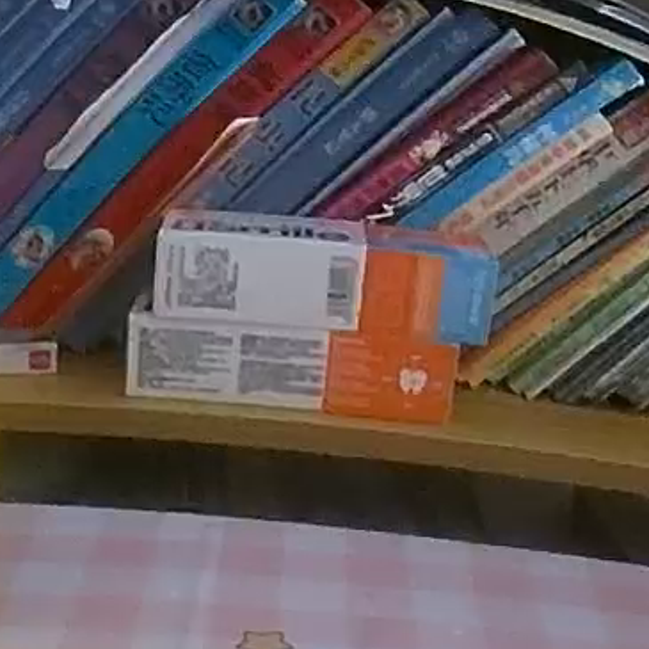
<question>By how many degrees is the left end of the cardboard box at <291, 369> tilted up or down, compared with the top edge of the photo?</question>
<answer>Up by 5 deg.</answer>
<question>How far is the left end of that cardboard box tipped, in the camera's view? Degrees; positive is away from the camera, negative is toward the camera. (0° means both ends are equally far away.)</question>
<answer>0</answer>
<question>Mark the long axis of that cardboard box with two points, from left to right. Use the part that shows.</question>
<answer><127, 357> and <454, 387></answer>
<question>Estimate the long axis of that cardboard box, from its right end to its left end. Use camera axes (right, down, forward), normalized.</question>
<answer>x=-0.99, y=-0.10, z=-0.02</answer>
